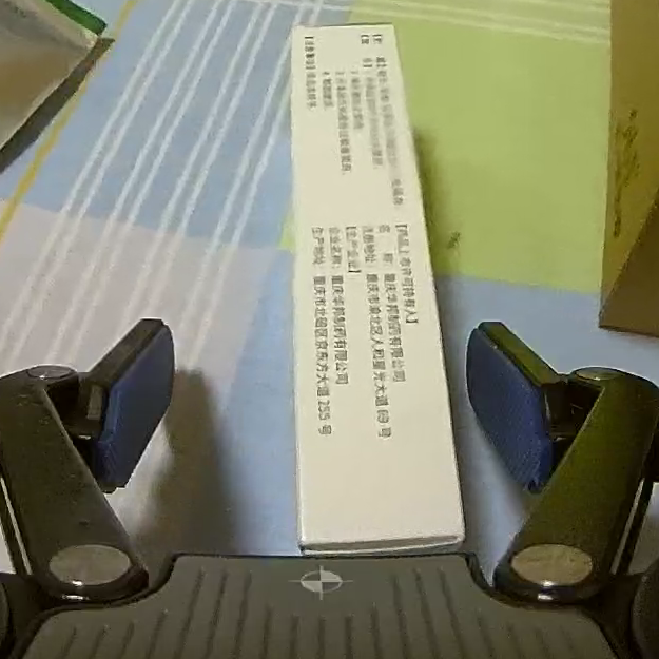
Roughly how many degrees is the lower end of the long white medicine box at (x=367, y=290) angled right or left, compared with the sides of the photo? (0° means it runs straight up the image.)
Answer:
5° right
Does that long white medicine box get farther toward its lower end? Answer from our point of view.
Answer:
no
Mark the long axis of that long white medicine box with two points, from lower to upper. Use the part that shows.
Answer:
(x=388, y=556) and (x=342, y=22)
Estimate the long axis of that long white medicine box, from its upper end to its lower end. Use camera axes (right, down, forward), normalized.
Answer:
[0.05, 0.91, -0.40]
